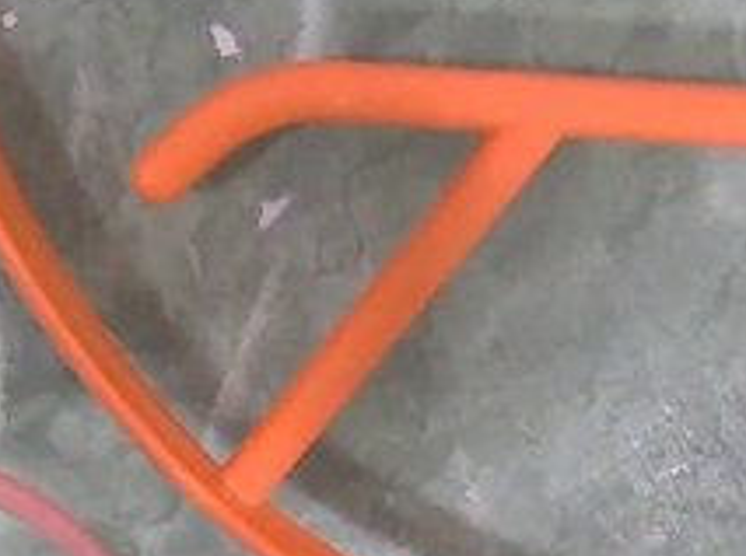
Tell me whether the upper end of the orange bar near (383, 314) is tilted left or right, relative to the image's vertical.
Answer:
Right
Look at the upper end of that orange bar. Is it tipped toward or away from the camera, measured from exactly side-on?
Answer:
Toward
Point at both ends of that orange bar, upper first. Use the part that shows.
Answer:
(537, 123) and (235, 497)
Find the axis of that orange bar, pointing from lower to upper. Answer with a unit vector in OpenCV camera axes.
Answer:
[0.61, -0.77, -0.19]
